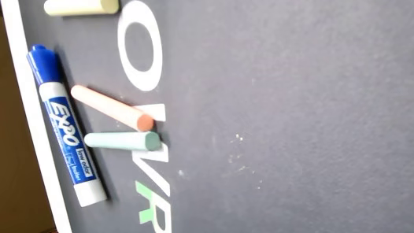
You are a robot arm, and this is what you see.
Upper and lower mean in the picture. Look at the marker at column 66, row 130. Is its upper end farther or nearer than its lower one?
farther
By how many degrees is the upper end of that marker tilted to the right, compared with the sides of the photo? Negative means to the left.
-19
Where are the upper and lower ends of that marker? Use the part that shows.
column 37, row 44 and column 93, row 203
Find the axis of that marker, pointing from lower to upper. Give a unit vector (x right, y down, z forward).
[-0.27, -0.95, 0.14]
